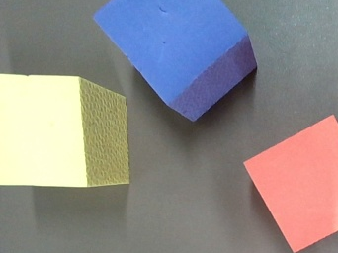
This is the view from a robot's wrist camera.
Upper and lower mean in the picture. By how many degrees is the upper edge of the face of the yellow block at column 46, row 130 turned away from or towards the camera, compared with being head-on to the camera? away by 4°
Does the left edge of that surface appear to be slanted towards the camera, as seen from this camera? no
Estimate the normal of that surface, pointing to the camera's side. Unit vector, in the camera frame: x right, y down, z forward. x=-0.28, y=-0.10, z=-0.96
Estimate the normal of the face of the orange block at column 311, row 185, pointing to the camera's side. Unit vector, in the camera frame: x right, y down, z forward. x=-0.30, y=-0.09, z=-0.95
